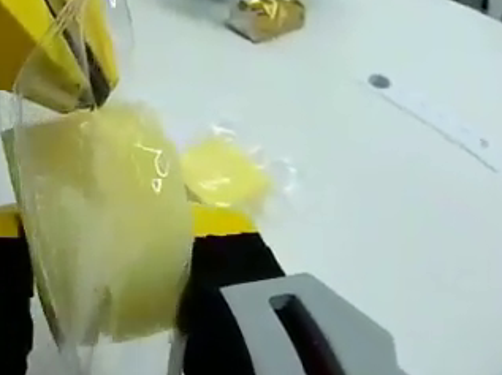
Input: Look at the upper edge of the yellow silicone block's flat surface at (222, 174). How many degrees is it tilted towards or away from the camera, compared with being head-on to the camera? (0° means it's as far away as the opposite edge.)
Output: 42° away
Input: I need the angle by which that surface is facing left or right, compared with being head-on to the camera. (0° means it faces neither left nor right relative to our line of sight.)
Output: 1° right
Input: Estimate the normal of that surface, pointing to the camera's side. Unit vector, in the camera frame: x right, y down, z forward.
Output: x=0.08, y=-0.64, z=-0.76
